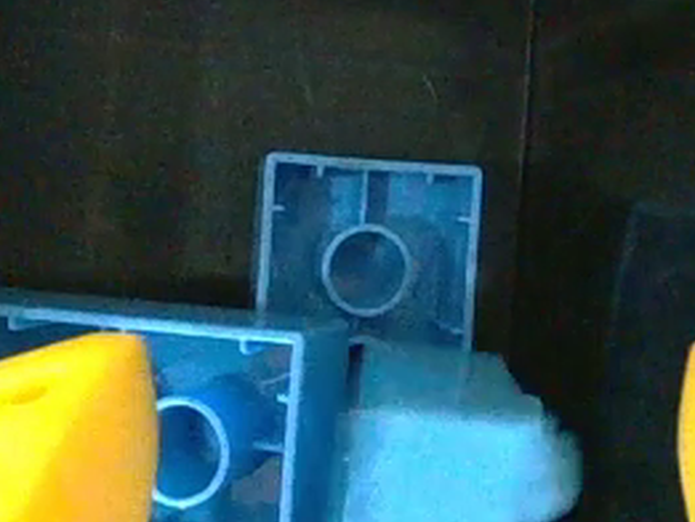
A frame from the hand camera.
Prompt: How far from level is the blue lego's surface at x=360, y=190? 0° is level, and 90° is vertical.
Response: 6 degrees

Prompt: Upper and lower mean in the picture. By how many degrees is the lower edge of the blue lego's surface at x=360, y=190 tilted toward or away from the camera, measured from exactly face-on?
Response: 1 degree away from the camera

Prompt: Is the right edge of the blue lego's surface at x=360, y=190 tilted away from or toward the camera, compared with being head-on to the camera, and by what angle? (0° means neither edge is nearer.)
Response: 3 degrees away from the camera

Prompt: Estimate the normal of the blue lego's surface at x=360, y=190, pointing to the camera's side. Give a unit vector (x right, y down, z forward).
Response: [0.03, 0.09, -1.00]

